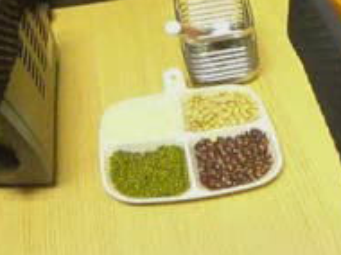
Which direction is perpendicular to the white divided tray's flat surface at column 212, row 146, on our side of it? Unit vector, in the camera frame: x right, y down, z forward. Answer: x=-0.18, y=-0.49, z=-0.85
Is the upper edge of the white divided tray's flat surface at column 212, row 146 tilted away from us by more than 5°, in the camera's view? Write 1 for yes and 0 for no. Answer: 1
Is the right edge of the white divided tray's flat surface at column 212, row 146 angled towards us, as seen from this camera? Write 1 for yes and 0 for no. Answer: 1
